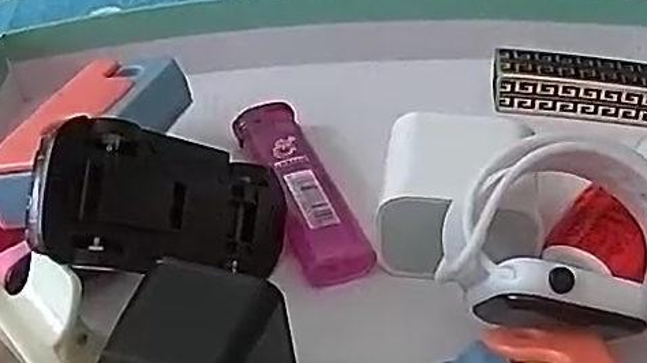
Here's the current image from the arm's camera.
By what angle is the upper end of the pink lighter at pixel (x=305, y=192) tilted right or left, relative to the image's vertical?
26° left

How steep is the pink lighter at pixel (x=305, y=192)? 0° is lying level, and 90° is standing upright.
1°

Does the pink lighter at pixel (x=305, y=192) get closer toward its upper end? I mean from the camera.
No

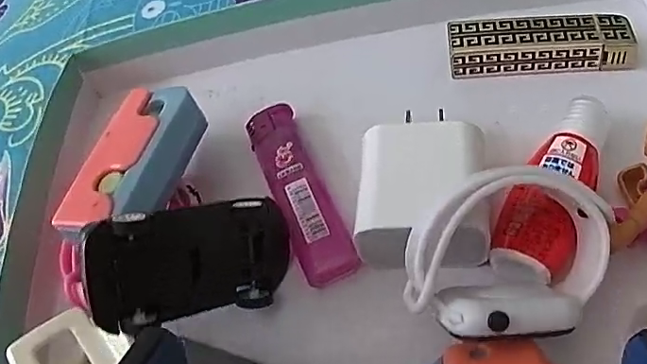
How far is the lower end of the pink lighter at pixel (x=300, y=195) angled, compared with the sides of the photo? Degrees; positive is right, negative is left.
24

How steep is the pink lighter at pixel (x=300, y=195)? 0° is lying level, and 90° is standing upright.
0°

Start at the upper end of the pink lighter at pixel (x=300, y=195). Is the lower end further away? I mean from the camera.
No

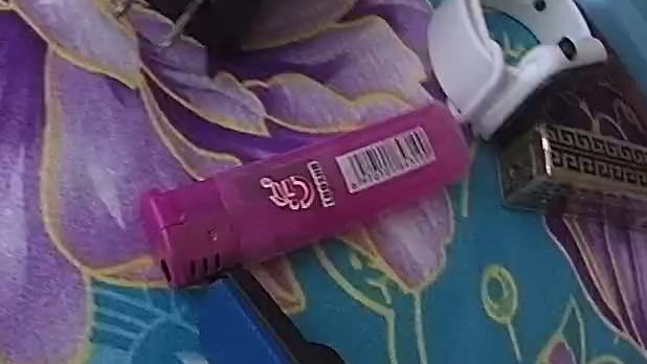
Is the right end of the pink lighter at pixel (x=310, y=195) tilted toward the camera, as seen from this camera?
No

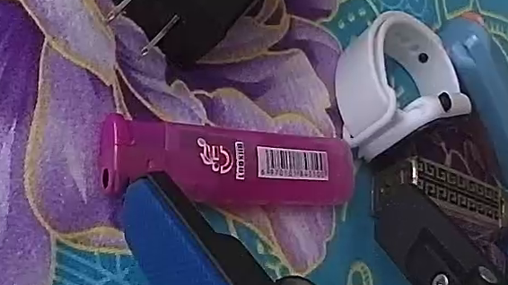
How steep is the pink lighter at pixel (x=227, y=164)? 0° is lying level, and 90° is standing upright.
2°

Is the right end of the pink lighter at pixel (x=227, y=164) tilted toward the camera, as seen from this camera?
No

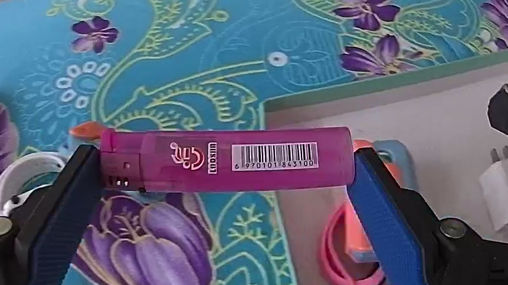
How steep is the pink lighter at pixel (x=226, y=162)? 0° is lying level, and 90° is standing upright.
6°

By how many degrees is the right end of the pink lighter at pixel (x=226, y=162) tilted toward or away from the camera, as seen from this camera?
5° away

